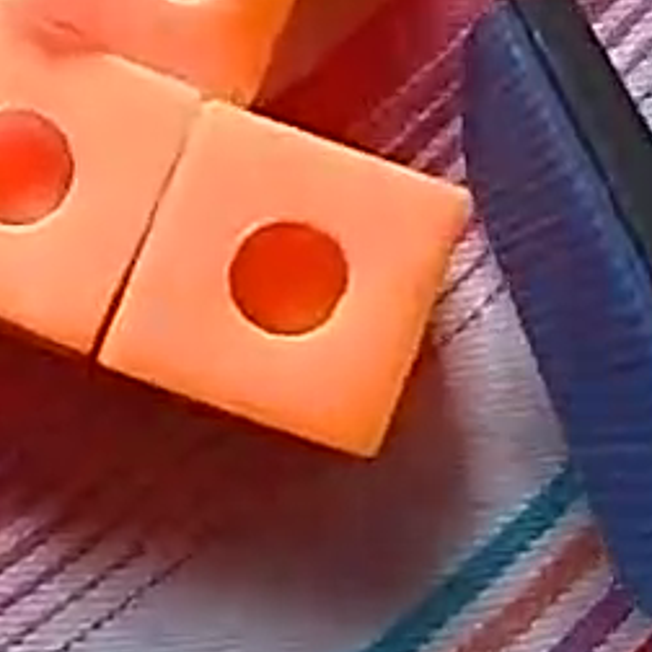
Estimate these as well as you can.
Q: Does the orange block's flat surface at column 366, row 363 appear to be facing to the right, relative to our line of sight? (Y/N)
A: Y
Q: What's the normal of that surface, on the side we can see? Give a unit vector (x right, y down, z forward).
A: (0.13, -0.07, -0.99)
